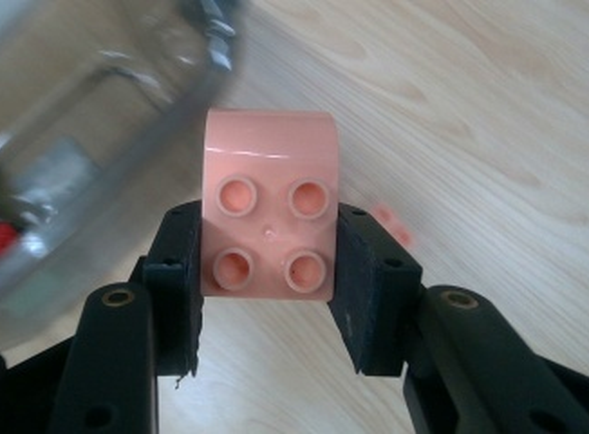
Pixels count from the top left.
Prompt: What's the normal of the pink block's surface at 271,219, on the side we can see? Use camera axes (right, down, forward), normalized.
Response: x=0.12, y=0.07, z=-0.99

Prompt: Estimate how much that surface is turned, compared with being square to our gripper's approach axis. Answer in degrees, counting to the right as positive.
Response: -3

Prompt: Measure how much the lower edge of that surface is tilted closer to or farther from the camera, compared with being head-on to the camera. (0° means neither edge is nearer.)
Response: Farther by 4 degrees.

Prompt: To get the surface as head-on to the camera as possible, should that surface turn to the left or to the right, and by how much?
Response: Turn it left by 4 degrees.

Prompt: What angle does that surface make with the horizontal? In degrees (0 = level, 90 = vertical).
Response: 14 degrees.

